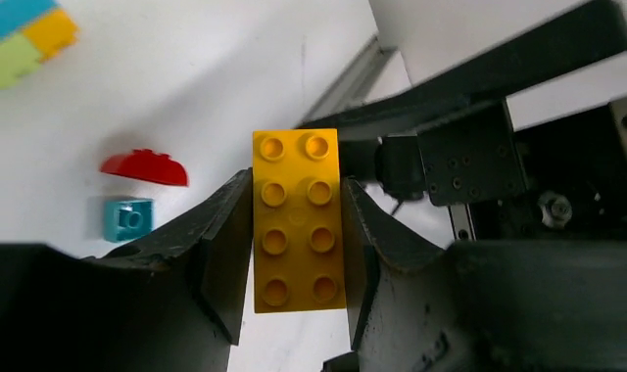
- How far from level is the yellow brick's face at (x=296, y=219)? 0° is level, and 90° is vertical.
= 48°
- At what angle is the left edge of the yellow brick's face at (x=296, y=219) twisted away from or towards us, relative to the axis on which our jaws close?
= 6° towards
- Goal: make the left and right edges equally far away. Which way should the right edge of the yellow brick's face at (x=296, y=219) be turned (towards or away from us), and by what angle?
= Turn it 3° towards us
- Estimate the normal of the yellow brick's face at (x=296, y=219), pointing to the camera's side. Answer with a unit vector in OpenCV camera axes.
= [0.10, -0.14, -0.99]
